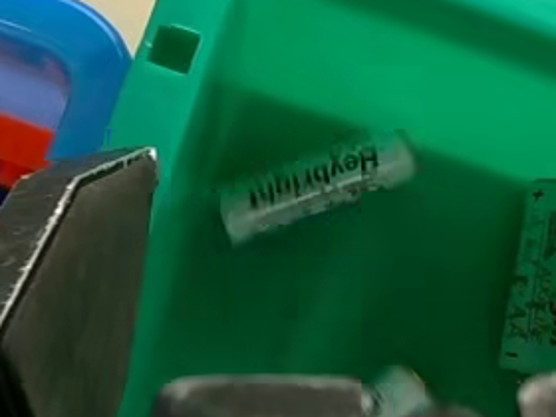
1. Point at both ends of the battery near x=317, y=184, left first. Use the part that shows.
x=222, y=219 and x=411, y=149
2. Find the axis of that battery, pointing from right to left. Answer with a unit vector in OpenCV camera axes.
[-0.93, 0.34, -0.13]
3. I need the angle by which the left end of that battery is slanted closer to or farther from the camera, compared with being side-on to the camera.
11 degrees closer
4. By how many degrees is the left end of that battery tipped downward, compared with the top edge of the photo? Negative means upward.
20
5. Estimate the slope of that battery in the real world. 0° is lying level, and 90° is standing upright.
4 degrees
